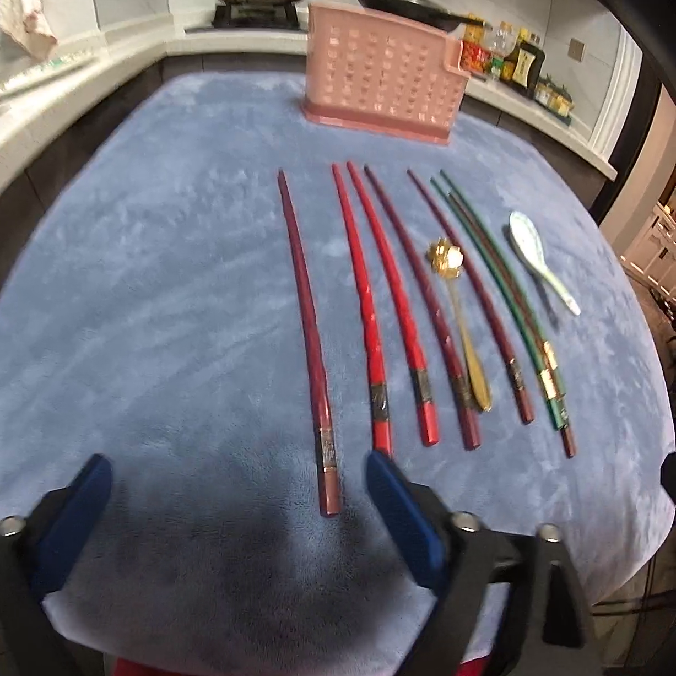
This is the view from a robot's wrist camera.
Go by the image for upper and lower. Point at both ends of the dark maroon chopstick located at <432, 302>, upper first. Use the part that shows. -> <365, 165> and <473, 449>
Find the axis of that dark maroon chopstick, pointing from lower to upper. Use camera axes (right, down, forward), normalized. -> [-0.17, -0.86, 0.49]
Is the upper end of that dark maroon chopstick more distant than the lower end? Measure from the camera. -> yes
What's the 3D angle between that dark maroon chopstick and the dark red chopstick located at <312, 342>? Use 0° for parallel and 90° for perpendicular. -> 0°
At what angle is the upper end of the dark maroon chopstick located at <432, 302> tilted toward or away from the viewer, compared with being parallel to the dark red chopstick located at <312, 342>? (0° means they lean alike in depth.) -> 0°
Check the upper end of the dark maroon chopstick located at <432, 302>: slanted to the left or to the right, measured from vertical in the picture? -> to the left
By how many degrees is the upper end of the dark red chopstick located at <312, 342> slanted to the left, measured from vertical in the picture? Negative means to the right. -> 8
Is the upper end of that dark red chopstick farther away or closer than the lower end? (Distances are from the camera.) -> farther away
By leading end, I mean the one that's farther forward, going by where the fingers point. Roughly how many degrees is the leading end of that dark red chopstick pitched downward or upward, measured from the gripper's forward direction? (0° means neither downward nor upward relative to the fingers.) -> 47° upward
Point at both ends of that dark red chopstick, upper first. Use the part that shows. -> <279, 170> and <330, 516>
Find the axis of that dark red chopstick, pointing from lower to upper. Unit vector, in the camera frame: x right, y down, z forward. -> [-0.16, -0.86, 0.49]
